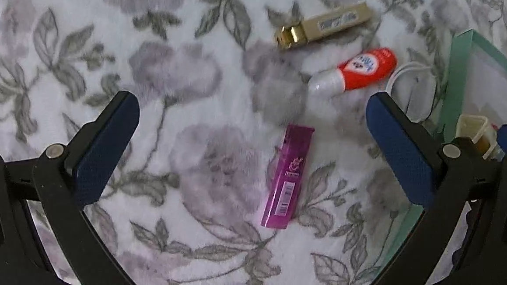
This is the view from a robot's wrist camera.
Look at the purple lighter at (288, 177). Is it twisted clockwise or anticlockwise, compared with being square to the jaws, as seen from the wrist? clockwise
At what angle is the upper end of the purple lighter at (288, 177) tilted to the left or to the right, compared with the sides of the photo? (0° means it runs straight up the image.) 15° right
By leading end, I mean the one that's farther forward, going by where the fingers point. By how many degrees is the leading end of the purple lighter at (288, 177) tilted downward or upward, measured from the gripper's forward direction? 52° up
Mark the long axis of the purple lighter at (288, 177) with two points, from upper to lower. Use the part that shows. (300, 125) and (273, 228)
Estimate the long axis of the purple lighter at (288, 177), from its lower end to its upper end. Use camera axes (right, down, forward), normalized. x=0.23, y=-0.97, z=-0.06
